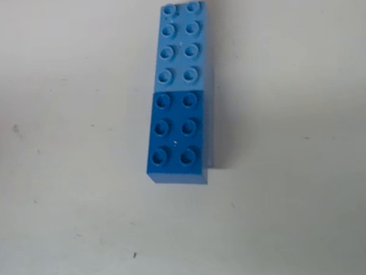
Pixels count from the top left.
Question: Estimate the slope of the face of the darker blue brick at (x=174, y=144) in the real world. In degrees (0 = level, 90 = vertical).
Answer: 5°.

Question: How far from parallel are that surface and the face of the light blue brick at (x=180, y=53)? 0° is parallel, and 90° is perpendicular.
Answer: 6°.

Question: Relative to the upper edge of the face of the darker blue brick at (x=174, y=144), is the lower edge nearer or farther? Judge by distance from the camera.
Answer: Nearer.

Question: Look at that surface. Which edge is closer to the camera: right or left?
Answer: Right.

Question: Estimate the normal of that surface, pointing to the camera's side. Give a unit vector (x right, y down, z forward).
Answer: [-0.18, -0.16, -0.97]

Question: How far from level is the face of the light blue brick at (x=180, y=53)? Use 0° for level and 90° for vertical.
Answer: 3°.

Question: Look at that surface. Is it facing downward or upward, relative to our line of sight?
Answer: Up.

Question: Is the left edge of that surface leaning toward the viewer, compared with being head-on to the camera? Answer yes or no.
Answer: No.

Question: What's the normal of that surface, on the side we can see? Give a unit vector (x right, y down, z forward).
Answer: [-0.15, -0.26, -0.95]

